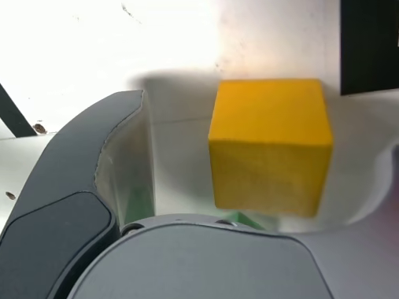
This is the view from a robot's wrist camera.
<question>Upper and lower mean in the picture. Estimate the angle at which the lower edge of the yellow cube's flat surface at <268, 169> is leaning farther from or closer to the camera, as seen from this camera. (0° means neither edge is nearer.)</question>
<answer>43° farther</answer>
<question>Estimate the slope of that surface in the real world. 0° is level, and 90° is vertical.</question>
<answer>4°</answer>
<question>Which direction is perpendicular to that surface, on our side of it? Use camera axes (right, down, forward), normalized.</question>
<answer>x=-0.15, y=0.63, z=-0.76</answer>
